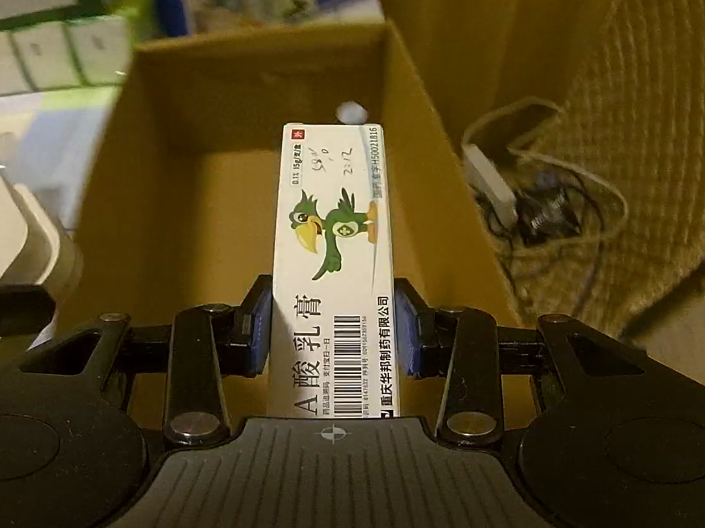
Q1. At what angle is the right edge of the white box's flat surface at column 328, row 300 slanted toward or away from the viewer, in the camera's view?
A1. 1 deg away

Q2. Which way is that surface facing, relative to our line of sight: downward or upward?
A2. up

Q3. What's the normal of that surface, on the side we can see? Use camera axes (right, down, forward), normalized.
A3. [0.05, -0.34, -0.94]

